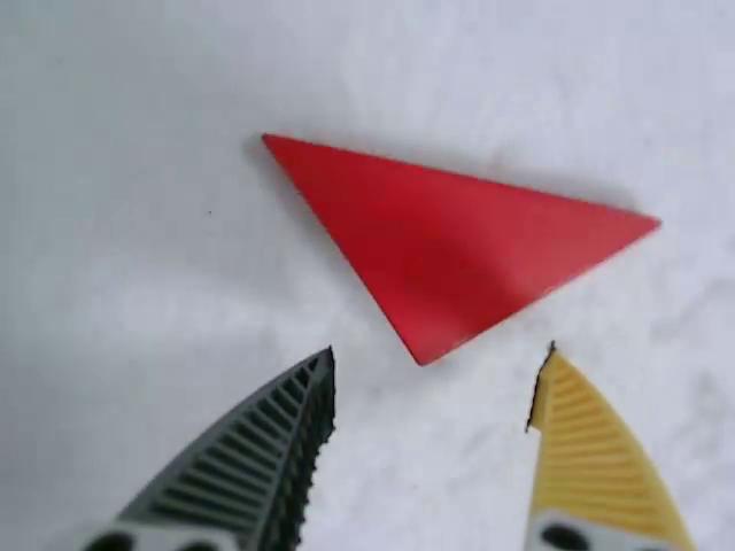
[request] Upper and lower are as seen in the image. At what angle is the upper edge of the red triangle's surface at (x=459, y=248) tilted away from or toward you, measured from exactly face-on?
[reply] Toward me by 9 degrees
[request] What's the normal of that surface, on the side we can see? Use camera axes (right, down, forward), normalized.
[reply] x=0.03, y=0.20, z=-0.98
